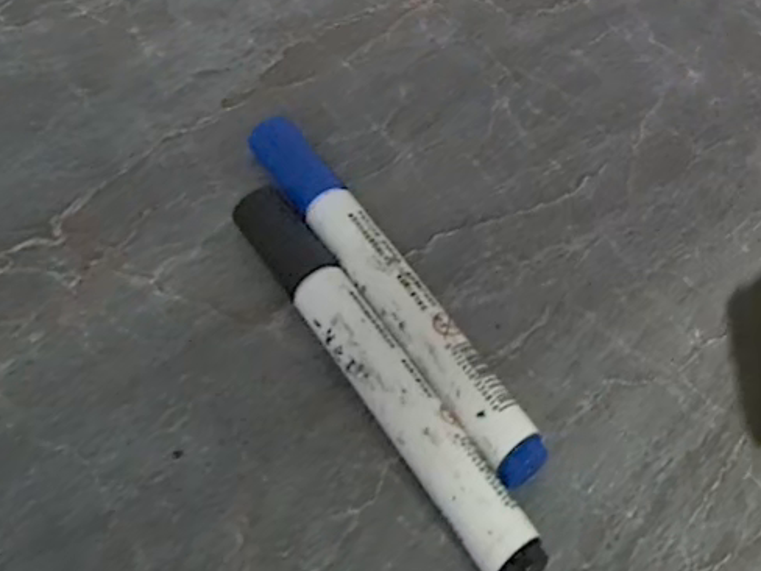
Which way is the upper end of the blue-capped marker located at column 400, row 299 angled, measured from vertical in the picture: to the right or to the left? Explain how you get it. Ends: upper column 262, row 121; lower column 534, row 474
Result: to the left
